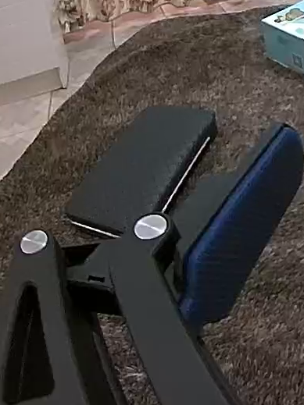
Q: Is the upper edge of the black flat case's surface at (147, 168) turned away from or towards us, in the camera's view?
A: away from us
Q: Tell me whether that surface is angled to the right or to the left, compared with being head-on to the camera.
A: to the left
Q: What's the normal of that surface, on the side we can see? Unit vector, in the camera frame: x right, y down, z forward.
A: (-0.34, -0.73, -0.59)
